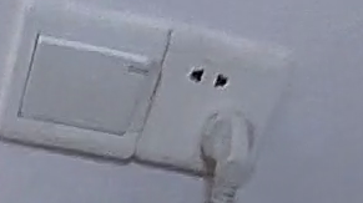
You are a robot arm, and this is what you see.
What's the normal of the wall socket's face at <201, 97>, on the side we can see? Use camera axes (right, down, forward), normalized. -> (0.38, 0.46, -0.81)
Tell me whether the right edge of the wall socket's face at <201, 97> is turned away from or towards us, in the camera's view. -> away from us
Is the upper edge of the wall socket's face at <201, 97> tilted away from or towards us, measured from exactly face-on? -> towards us
